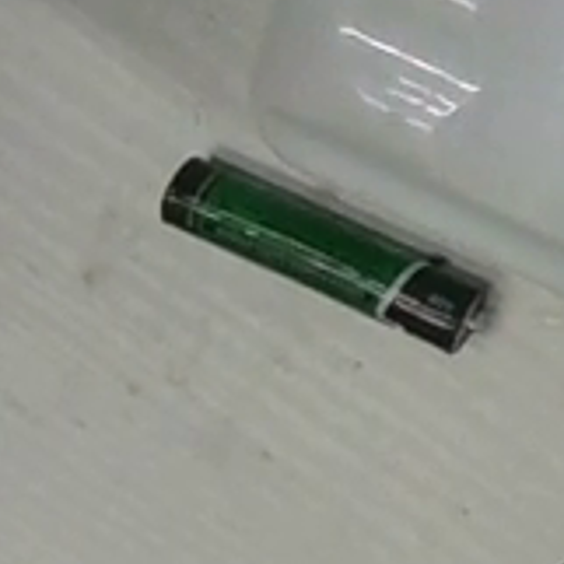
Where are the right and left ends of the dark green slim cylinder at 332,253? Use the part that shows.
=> 483,321 and 172,182
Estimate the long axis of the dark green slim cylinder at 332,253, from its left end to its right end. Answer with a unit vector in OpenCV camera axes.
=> [0.86, 0.41, -0.31]
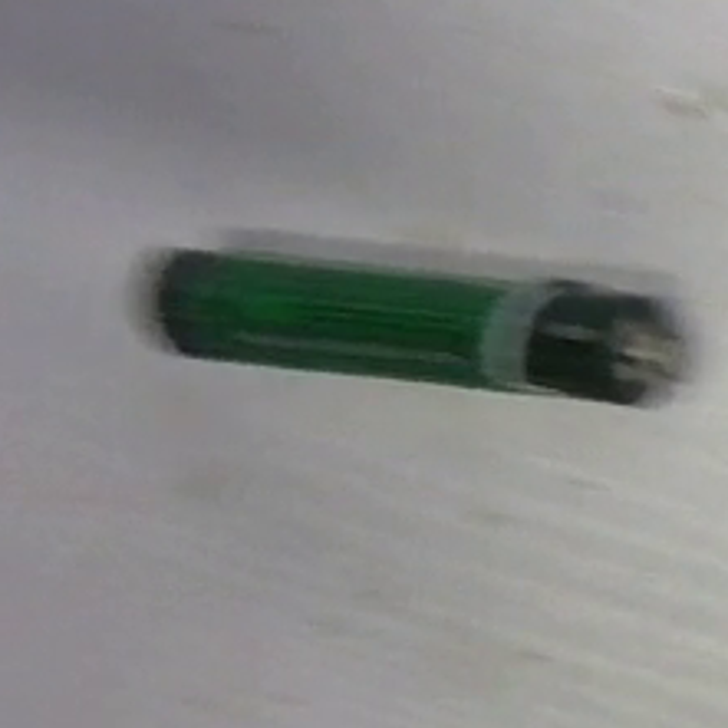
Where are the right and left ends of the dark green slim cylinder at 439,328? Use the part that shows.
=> 680,355 and 152,296
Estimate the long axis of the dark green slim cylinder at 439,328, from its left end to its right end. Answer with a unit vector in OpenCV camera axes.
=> [0.80, 0.06, -0.59]
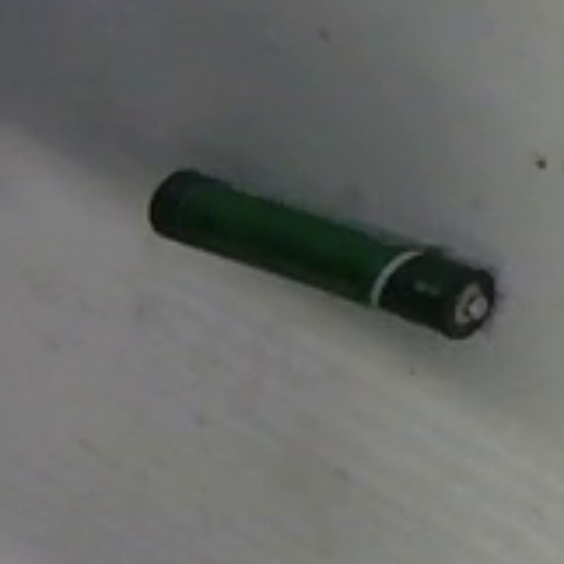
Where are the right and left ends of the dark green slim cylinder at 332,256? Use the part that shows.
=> 494,305 and 150,201
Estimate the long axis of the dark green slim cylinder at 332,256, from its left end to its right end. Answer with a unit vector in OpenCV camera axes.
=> [0.78, 0.28, -0.56]
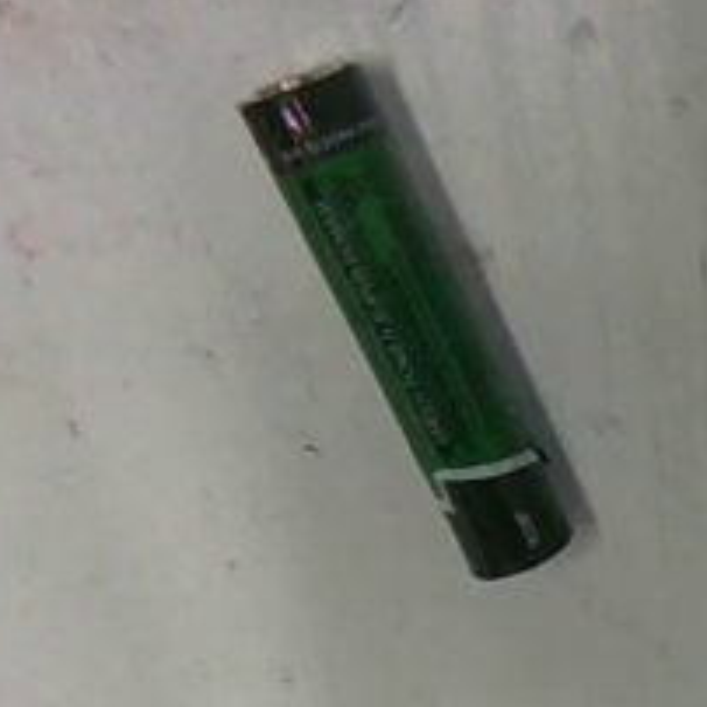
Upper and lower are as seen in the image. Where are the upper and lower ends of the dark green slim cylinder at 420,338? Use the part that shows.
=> 287,82 and 537,565
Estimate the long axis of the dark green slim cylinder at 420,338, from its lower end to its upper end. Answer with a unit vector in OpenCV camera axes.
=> [-0.44, -0.89, -0.14]
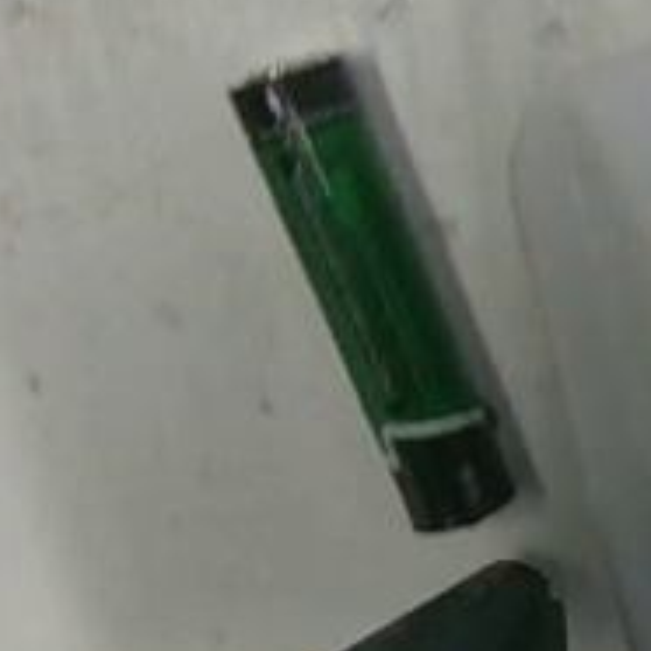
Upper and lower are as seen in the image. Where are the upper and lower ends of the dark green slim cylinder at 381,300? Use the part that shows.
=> 284,66 and 474,521
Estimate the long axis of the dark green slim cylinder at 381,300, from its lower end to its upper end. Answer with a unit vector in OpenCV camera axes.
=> [-0.37, -0.92, -0.12]
